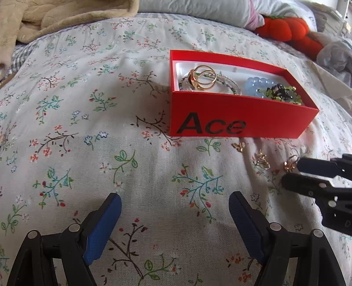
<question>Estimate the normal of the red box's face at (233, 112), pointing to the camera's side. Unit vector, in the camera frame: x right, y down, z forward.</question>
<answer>x=0.04, y=0.81, z=-0.59</answer>
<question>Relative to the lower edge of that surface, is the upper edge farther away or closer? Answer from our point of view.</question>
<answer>closer</answer>
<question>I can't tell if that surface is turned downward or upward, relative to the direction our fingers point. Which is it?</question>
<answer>downward</answer>
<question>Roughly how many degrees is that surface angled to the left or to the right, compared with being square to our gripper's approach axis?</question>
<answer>3° to the right</answer>
